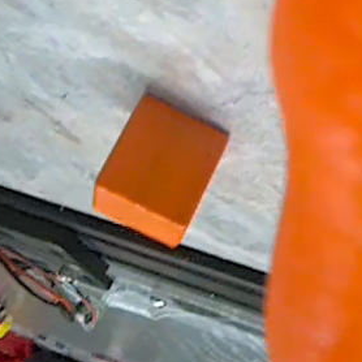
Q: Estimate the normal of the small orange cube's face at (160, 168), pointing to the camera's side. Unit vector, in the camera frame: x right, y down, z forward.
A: [0.14, -0.19, -0.97]
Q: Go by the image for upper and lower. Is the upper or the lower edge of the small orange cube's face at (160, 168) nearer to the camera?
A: lower
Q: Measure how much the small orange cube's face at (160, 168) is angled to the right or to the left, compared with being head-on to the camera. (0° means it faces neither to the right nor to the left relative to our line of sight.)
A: 7 degrees right
